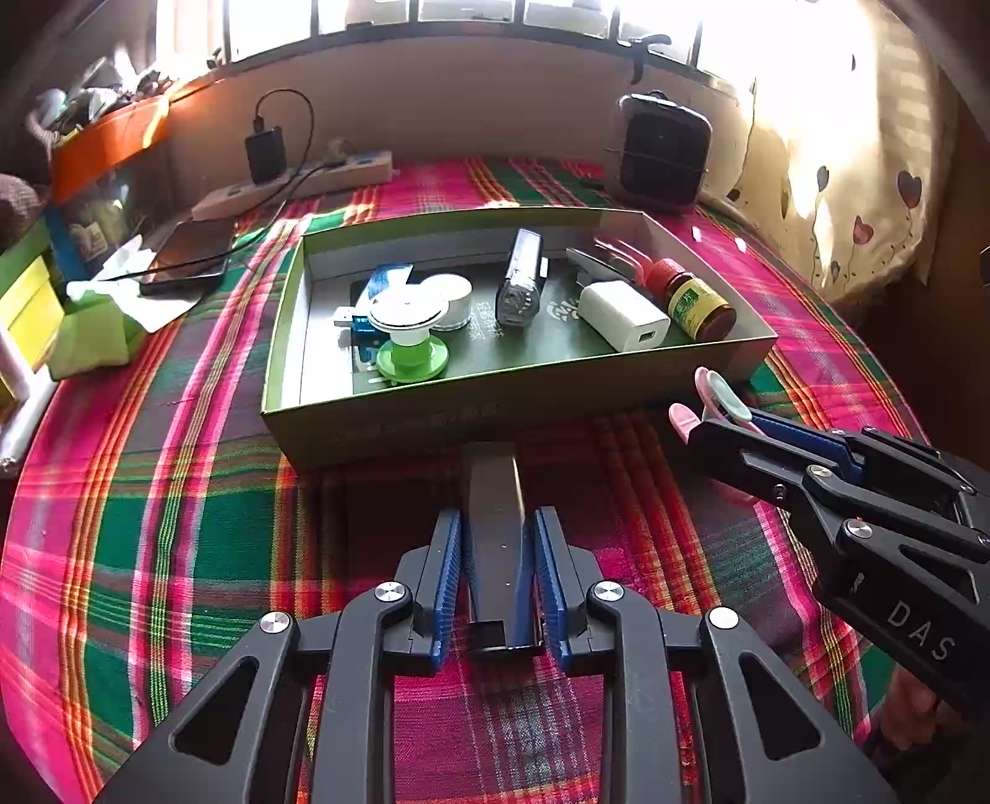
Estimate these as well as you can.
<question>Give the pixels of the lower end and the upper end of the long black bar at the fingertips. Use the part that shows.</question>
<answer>(510, 657) and (488, 442)</answer>
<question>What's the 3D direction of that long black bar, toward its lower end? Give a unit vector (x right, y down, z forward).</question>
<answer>(0.09, 0.69, -0.72)</answer>
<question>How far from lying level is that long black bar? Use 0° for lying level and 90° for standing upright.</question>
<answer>6°</answer>
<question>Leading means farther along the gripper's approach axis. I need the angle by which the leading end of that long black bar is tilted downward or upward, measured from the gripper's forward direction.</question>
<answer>31° up</answer>
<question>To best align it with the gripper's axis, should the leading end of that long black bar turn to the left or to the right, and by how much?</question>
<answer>Turn it 5° right</answer>
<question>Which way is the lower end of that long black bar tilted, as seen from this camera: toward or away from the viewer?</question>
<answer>Toward</answer>
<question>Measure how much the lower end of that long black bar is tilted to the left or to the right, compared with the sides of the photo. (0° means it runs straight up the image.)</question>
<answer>6° right</answer>
